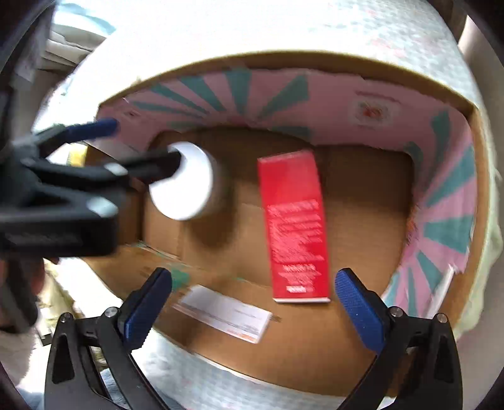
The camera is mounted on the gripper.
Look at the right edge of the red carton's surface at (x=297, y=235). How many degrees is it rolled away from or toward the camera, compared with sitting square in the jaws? 20° toward the camera
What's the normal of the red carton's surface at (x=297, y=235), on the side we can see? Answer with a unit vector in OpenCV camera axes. x=-0.33, y=-0.02, z=-0.94
